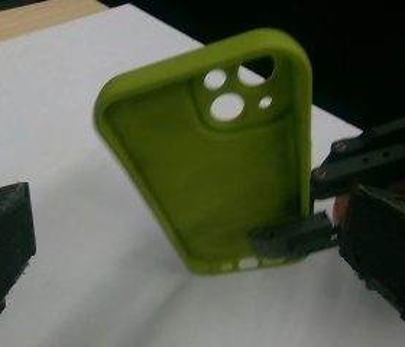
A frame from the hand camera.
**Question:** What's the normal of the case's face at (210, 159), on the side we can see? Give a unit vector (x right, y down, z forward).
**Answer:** [0.16, 0.70, -0.70]

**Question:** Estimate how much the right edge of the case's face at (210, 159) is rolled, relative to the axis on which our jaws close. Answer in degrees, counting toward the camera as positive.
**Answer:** -4

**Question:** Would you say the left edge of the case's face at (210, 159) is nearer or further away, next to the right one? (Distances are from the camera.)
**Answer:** nearer

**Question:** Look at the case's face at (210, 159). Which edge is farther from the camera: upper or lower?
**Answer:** lower

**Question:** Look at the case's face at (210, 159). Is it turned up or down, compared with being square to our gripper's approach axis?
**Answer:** down

